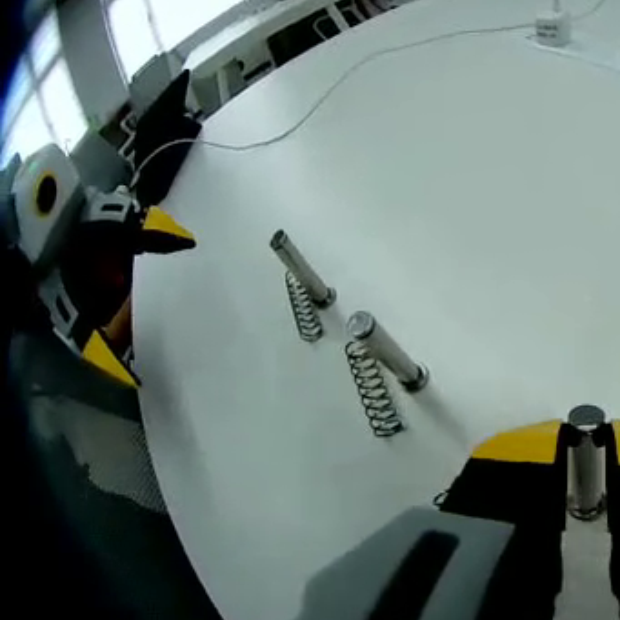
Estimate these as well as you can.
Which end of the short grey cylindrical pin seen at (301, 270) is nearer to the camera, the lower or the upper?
upper
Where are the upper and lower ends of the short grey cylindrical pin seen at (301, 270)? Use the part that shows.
(273, 235) and (331, 303)
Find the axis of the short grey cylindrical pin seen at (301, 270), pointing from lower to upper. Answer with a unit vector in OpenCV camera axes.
x=-0.55, y=-0.48, z=-0.68
